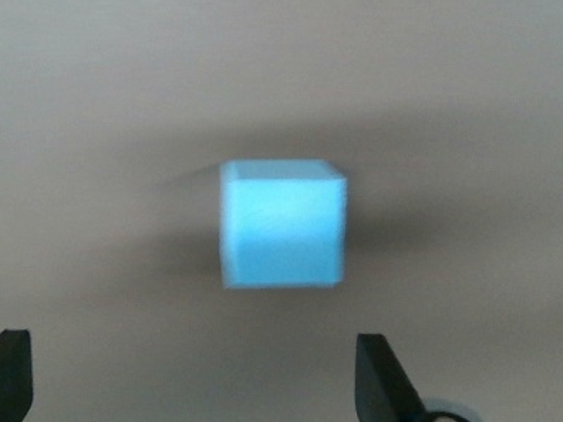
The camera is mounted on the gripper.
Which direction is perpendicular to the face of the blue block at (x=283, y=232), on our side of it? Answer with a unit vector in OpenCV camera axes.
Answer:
x=0.12, y=0.30, z=-0.95
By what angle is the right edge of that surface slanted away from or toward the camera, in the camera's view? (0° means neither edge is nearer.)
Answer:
Away from the camera by 8°
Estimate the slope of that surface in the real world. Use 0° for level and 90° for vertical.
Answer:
1°
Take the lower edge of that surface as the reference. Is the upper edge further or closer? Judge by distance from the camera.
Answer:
Closer
